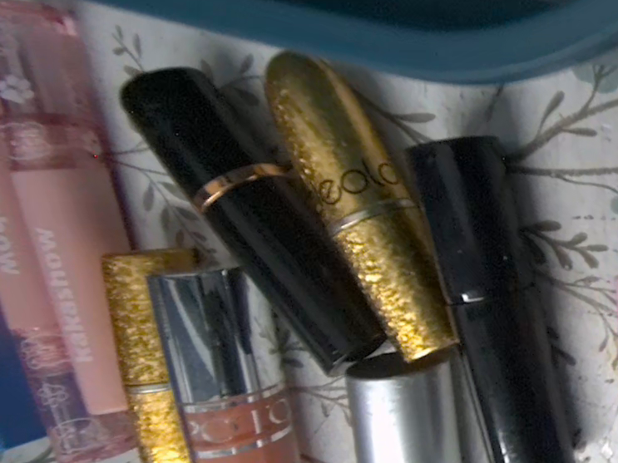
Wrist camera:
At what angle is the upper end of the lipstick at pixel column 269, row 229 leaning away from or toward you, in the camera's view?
Away by 25°
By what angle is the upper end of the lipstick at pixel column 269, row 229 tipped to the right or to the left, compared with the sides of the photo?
Left by 36°
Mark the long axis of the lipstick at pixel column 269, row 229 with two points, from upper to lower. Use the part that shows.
column 152, row 71 and column 364, row 358
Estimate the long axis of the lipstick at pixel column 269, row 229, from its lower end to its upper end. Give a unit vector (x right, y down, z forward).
[-0.47, -0.79, 0.38]
